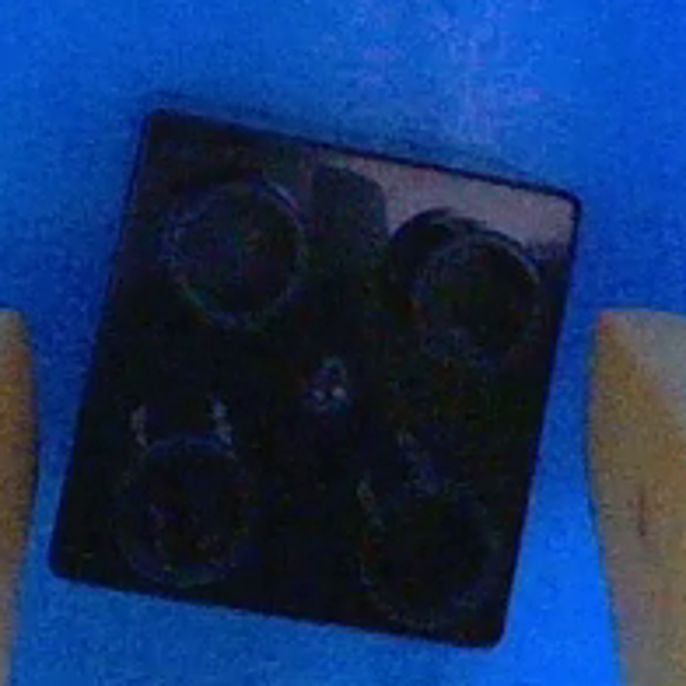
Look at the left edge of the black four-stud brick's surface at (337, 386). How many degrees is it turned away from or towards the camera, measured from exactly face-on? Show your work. Normal (right, down, forward): x=0.11, y=0.18, z=-0.98
Result: Towards the camera by 6 degrees.
